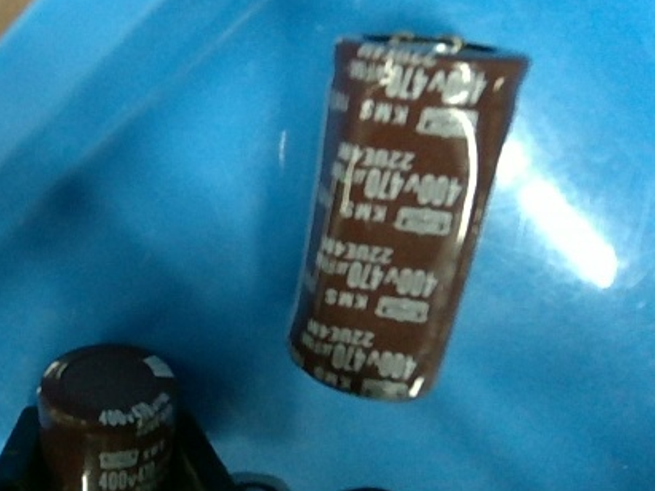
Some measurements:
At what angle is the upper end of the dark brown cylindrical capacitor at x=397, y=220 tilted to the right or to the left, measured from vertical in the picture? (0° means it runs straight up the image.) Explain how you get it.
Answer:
Ends: upper x=429, y=37; lower x=365, y=396
Result: 10° to the right
